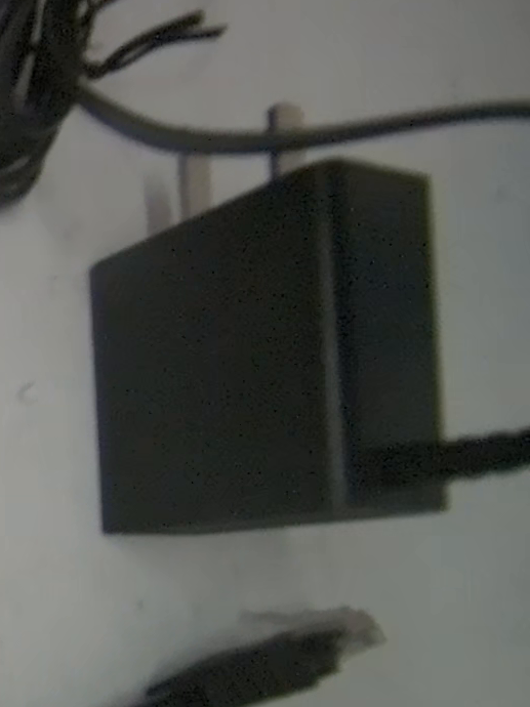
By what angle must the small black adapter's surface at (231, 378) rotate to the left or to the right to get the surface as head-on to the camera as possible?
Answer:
Turn it 30° to the right
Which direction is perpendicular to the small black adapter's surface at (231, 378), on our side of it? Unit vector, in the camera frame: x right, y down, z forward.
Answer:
(-0.48, -0.11, -0.87)
